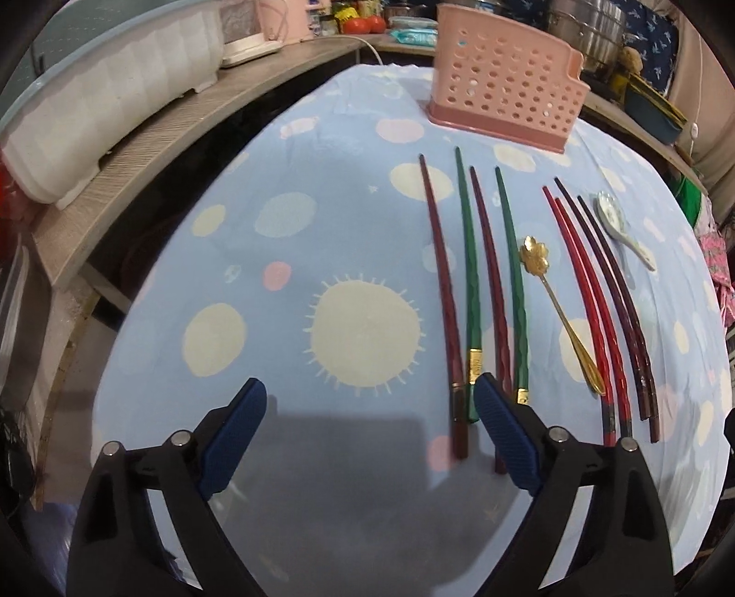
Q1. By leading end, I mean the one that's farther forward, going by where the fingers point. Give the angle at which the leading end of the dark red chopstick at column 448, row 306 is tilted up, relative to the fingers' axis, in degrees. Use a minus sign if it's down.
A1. 47

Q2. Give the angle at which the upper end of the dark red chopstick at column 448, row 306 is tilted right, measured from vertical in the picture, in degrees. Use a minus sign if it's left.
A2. -7

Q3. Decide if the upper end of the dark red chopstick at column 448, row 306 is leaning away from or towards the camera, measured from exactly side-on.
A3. Away

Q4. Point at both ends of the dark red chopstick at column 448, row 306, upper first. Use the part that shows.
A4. column 420, row 154 and column 460, row 459

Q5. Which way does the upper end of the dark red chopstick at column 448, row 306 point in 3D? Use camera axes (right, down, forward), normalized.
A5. x=0.01, y=-0.88, z=0.47

